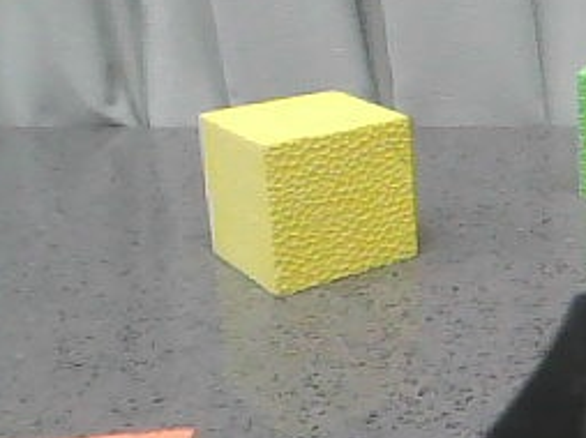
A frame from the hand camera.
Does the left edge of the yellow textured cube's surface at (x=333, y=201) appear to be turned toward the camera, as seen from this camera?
Yes.

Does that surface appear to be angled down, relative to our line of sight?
Yes.

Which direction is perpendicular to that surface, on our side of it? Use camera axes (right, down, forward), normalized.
[0.41, 0.27, -0.87]

